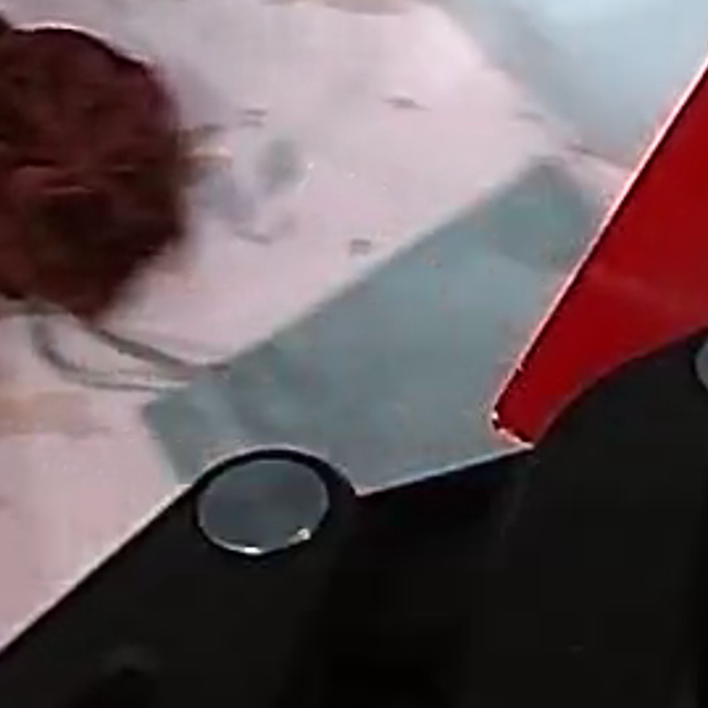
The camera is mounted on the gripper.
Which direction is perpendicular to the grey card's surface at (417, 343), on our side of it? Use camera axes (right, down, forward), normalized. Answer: x=-0.33, y=-0.37, z=-0.87
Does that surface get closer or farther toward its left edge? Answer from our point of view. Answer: farther
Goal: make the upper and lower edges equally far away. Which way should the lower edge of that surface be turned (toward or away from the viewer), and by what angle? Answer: turn it away from the viewer by 23 deg
